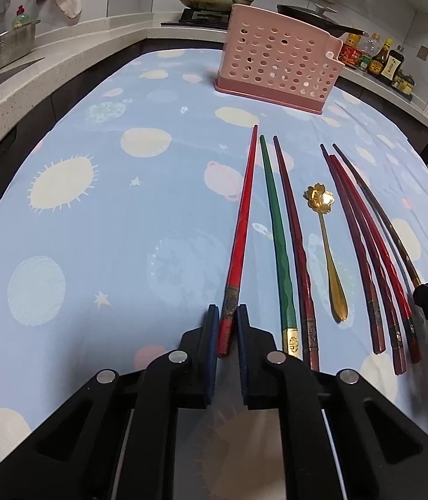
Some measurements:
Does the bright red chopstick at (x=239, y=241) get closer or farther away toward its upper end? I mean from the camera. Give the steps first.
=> Ends: upper (x=255, y=125); lower (x=221, y=357)
Axis, lower to upper (right, down, forward): [0.18, -0.82, 0.54]
Result: Farther away.
